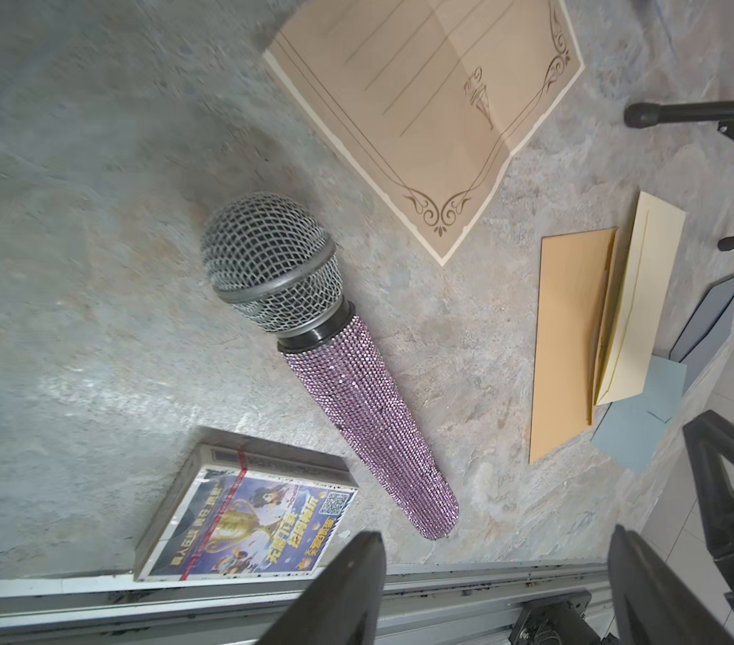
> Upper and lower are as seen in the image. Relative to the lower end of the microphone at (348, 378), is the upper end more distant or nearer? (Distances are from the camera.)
nearer
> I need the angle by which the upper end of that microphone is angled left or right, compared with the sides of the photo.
left by 32°
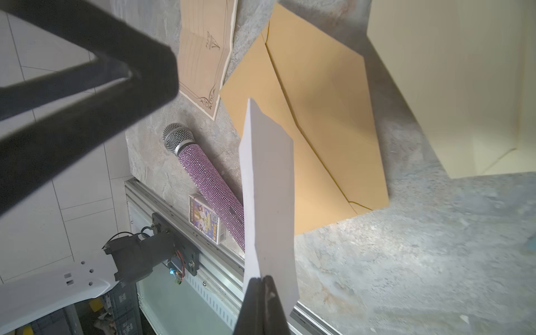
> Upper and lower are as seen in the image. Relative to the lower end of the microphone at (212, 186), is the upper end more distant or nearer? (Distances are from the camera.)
more distant
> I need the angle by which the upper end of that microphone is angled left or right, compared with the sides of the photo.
left by 33°
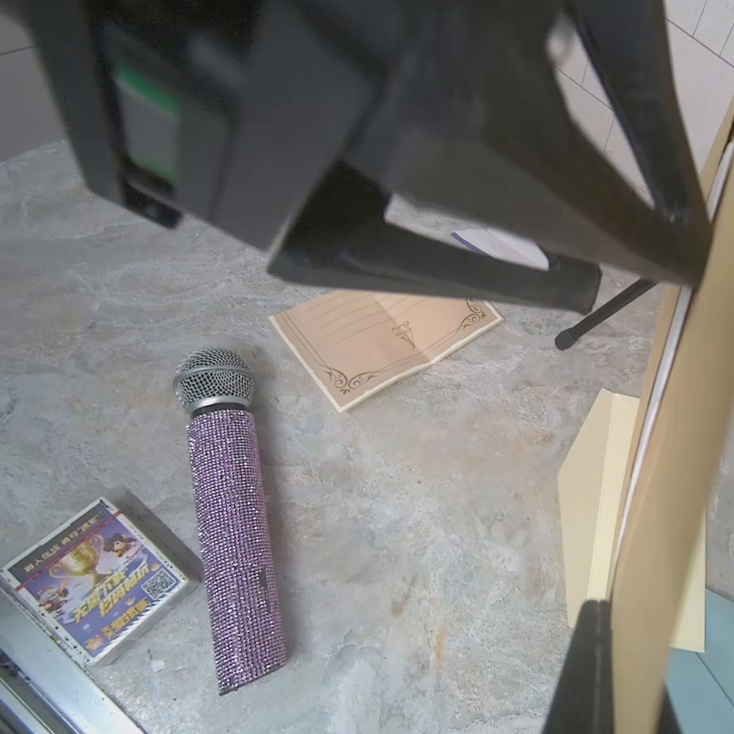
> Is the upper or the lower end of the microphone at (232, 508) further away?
upper
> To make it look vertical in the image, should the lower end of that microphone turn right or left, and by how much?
turn it left by 7°
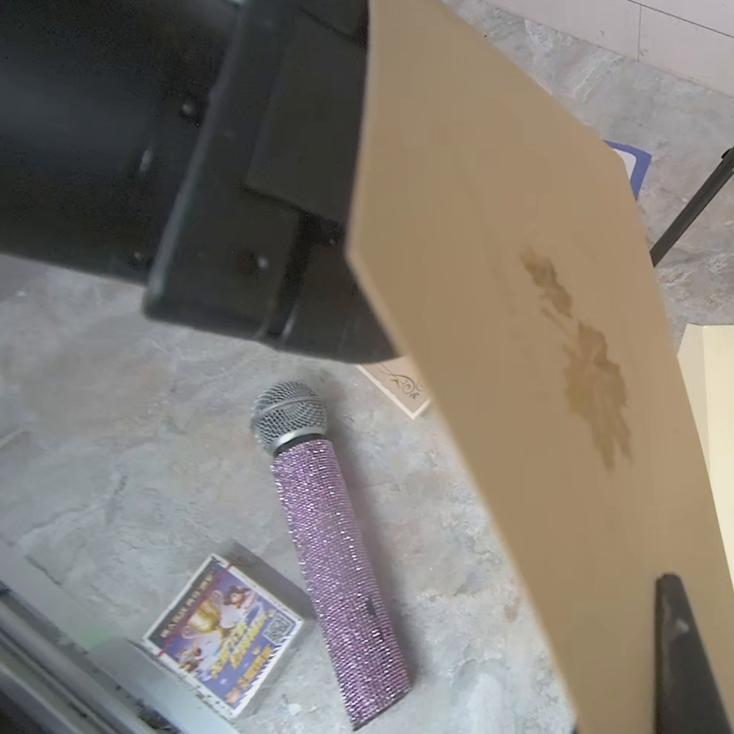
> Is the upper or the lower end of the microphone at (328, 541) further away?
upper
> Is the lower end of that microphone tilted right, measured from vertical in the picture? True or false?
true
